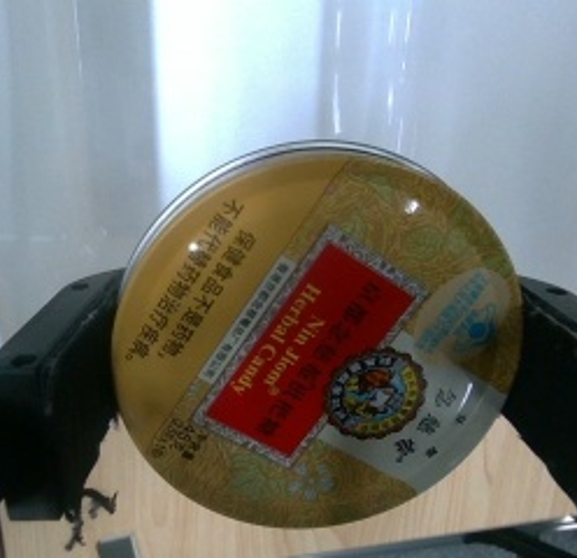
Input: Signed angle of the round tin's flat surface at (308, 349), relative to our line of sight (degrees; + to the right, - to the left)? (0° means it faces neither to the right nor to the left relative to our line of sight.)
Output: 10
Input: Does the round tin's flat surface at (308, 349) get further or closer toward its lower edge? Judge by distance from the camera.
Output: Further.
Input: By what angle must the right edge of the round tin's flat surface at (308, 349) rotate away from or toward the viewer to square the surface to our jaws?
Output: Turn it 4 degrees toward the viewer.
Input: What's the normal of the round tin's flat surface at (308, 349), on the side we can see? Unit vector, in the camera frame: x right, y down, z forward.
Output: x=0.13, y=0.28, z=-0.95
